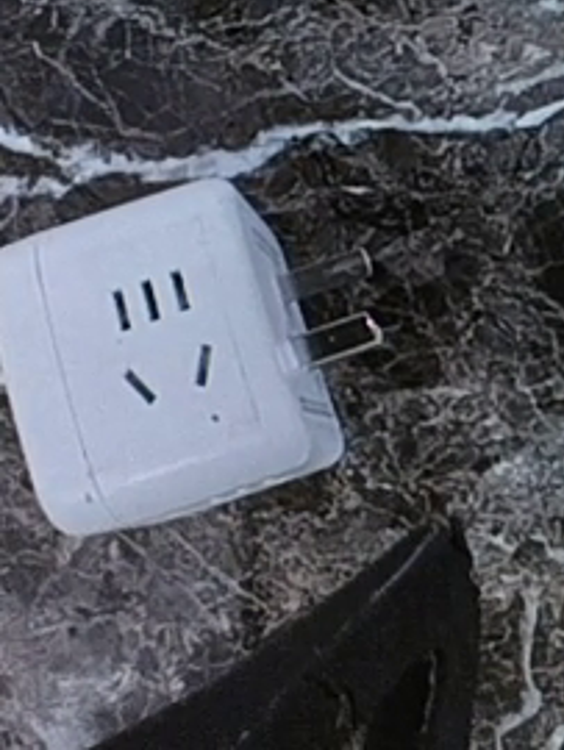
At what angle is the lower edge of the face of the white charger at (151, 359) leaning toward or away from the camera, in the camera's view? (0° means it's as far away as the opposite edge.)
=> 5 deg toward
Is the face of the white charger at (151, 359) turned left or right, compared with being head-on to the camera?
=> left
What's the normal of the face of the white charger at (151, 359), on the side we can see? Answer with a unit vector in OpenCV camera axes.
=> [-0.18, -0.06, -0.98]
